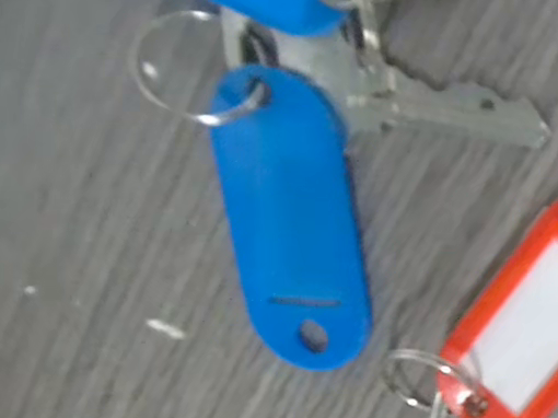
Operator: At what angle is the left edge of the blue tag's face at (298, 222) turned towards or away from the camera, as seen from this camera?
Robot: away by 33 degrees
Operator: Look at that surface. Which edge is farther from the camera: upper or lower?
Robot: lower
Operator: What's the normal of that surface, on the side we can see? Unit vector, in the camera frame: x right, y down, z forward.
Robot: (-0.55, 0.17, -0.82)
